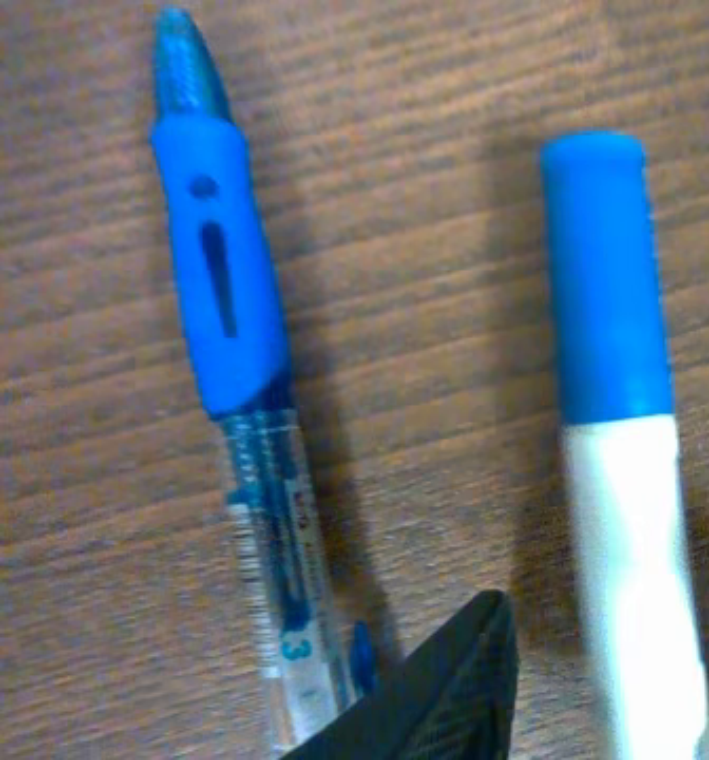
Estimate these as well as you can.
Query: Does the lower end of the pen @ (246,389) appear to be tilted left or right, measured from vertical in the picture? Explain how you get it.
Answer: Ends: lower (312,739); upper (177,9)
Result: right
